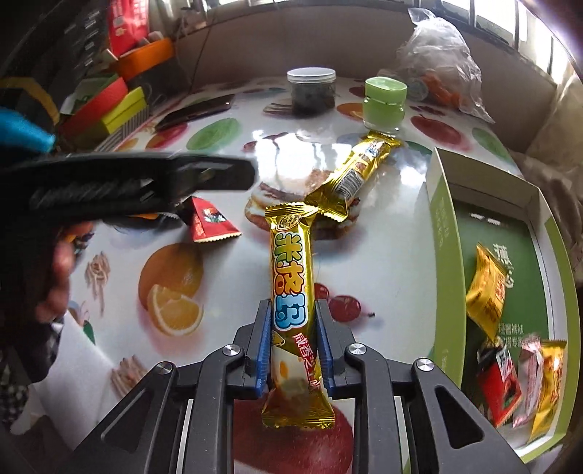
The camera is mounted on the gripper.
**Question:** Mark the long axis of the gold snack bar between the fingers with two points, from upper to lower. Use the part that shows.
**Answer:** x=287, y=203 and x=298, y=430

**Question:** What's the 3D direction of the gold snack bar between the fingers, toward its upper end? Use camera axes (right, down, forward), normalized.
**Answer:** [-0.05, -0.83, 0.56]

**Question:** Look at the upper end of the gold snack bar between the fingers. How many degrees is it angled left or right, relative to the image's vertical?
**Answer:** 3° left

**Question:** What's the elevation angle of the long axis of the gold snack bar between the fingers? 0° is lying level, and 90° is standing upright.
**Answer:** 2°

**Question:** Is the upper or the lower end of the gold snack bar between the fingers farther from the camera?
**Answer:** the upper end

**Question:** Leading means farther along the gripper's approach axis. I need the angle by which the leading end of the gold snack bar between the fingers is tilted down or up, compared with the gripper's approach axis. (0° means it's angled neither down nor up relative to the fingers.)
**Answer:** 44° up

